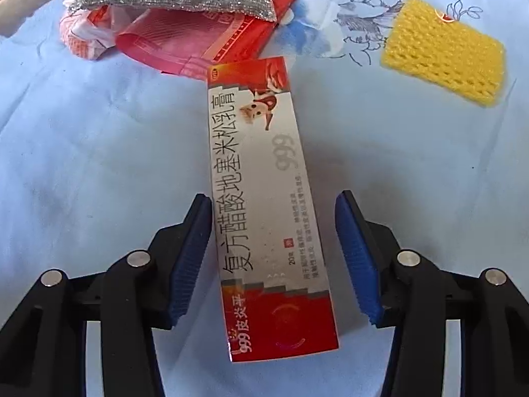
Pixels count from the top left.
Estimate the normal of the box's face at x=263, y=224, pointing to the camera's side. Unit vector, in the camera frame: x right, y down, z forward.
x=-0.07, y=-0.31, z=-0.95

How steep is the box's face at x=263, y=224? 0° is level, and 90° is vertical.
3 deg.

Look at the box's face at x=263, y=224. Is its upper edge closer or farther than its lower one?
Farther.

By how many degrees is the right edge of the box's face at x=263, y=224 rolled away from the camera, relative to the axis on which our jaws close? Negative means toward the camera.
-3

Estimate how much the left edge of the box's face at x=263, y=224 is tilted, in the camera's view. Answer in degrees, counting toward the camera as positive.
-4

